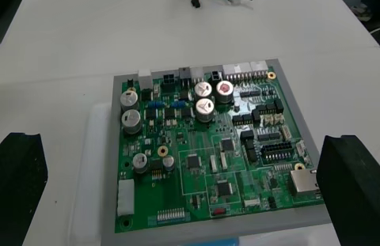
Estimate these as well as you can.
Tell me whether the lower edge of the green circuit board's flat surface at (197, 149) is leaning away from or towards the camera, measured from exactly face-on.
towards the camera
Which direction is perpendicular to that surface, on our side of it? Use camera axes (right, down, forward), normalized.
[-0.02, -0.47, -0.88]
